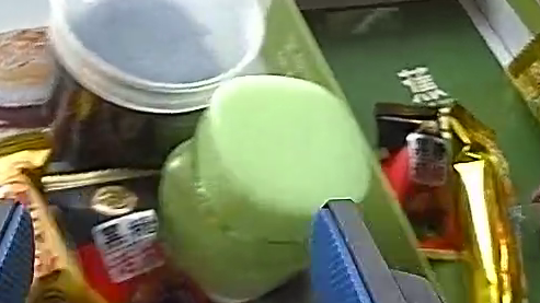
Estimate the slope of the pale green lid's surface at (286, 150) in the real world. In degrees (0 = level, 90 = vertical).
4°

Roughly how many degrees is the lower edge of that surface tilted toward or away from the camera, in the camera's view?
35° toward the camera

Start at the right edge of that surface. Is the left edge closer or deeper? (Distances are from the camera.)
closer

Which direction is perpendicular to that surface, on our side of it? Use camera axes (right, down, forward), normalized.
[0.38, -0.53, -0.76]

